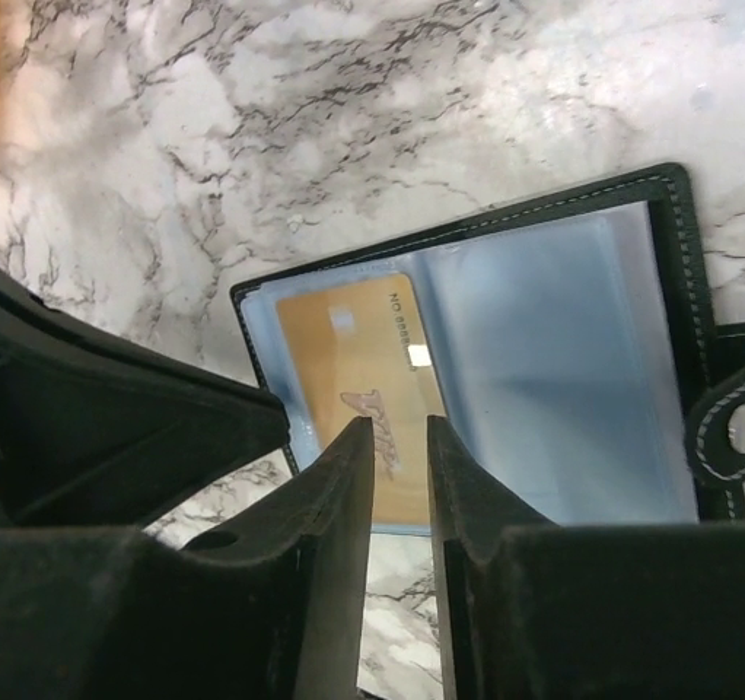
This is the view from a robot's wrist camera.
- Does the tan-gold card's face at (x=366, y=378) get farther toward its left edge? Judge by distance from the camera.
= yes
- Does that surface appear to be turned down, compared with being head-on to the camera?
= yes
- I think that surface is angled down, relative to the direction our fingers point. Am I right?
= no
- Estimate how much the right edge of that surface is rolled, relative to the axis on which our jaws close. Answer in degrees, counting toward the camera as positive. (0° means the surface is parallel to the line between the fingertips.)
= 28
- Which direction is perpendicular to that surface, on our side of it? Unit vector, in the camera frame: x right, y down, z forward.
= [-0.53, 0.32, -0.79]
